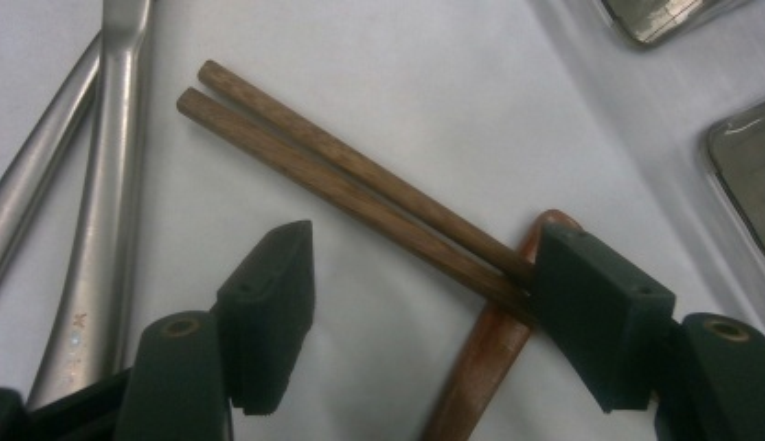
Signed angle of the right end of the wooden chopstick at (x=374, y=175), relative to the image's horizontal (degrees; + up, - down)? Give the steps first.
Ends: right (x=532, y=276); left (x=202, y=67)
Result: -32
